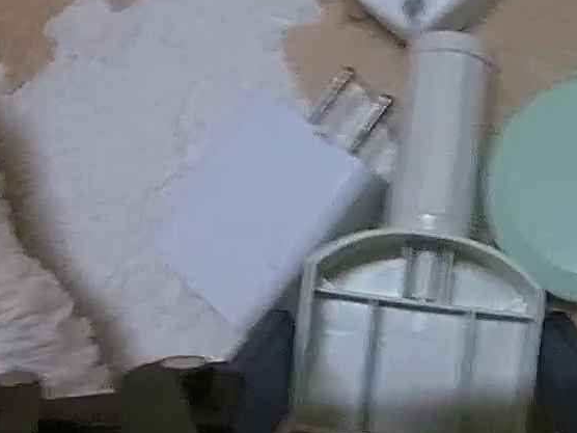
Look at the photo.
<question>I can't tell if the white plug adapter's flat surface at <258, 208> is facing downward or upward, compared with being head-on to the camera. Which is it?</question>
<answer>Up.</answer>
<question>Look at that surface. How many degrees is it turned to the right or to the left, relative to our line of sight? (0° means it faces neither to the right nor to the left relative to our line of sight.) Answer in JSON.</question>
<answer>{"direction": "left", "degrees": 26}</answer>
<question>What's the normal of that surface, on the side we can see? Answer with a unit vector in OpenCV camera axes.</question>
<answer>x=-0.40, y=-0.17, z=-0.90</answer>
